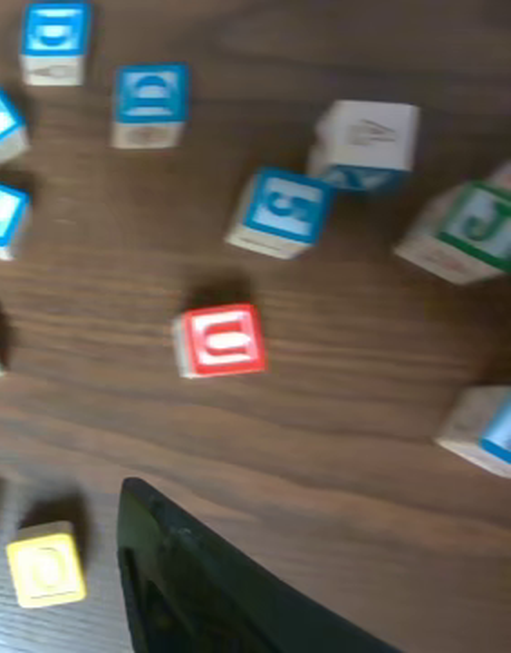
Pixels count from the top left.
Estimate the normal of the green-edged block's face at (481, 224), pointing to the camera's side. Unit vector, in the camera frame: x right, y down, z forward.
(0.25, -0.11, -0.96)
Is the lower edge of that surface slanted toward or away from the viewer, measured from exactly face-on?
Toward the viewer.
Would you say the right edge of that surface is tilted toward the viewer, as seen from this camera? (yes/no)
No.
